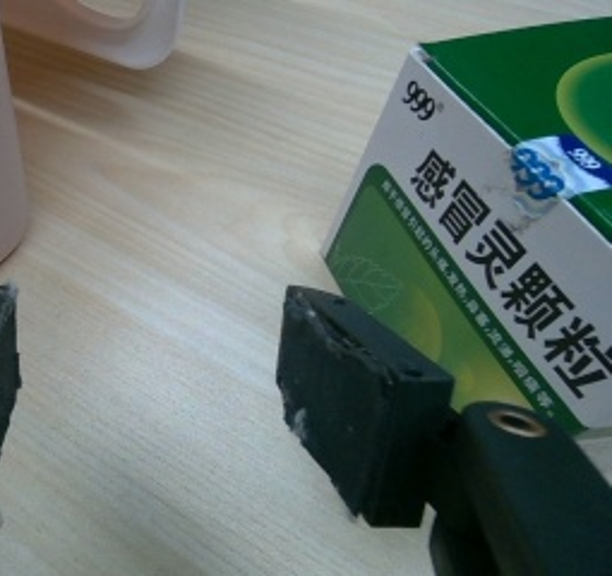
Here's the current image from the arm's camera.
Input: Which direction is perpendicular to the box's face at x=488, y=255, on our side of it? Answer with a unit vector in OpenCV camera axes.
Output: x=-0.88, y=0.14, z=-0.46
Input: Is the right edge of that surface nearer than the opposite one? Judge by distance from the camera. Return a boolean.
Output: true
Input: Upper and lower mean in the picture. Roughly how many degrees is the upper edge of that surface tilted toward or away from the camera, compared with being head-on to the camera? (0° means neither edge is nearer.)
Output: toward the camera by 10 deg
